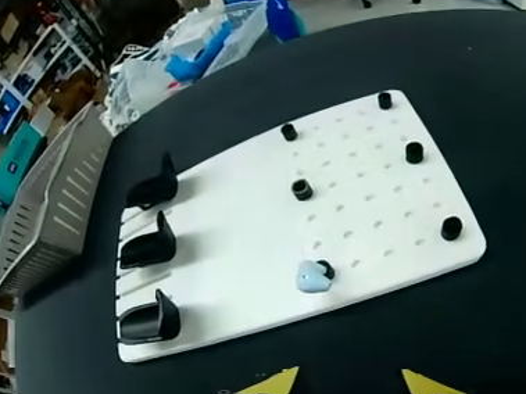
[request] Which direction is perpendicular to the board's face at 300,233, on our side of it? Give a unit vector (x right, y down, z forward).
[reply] [-0.43, -0.49, -0.76]
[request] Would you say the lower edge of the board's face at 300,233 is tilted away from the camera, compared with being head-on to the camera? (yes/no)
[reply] No.
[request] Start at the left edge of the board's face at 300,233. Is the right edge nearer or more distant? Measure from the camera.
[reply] Nearer.
